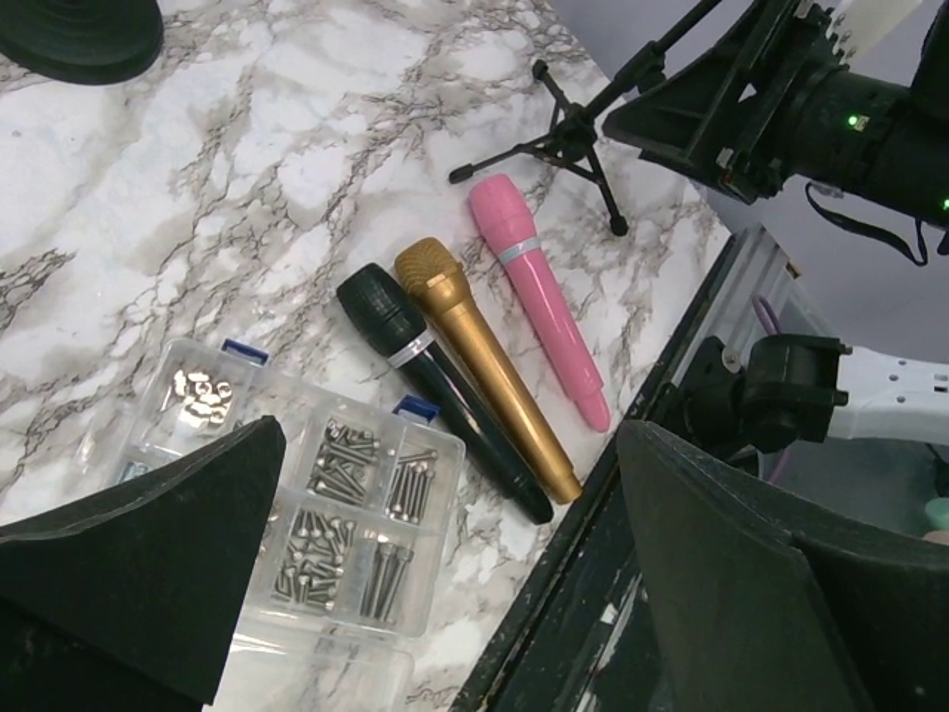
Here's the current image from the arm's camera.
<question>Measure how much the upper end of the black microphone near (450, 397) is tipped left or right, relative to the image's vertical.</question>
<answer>38° left.</answer>
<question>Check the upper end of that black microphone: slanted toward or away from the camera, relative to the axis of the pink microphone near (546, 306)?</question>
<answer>Toward the camera.</answer>
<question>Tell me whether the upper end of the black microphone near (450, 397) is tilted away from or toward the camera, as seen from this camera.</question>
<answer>Toward the camera.</answer>
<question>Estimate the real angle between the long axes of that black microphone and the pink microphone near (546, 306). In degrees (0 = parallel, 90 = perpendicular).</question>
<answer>15°.</answer>
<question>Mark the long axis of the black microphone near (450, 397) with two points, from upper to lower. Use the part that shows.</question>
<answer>(353, 274) and (548, 521)</answer>
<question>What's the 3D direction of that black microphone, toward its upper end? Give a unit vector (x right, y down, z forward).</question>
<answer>x=-0.59, y=-0.78, z=-0.21</answer>
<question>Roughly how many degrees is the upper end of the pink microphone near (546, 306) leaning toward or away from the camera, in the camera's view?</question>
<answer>1° toward the camera.</answer>
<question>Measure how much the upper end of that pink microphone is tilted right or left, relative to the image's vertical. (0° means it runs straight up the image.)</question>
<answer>25° left.</answer>
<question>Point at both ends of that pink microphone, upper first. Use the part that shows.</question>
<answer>(488, 178) and (603, 431)</answer>
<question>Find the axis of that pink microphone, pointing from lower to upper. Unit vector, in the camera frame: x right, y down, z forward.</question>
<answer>x=-0.42, y=-0.91, z=-0.05</answer>
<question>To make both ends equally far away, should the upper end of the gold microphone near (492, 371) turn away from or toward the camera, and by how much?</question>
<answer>Turn it 12° away from the camera.</answer>
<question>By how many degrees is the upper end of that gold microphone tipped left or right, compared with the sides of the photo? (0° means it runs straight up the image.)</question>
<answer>34° left.</answer>
